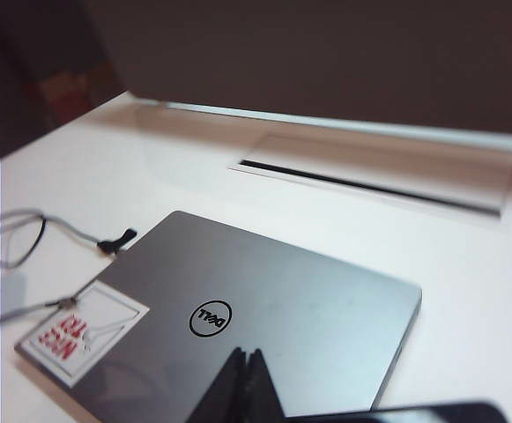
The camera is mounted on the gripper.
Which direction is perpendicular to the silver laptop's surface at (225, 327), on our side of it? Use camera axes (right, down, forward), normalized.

x=-0.21, y=-0.77, z=-0.60

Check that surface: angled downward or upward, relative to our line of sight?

upward

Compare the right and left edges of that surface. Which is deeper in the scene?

the left edge

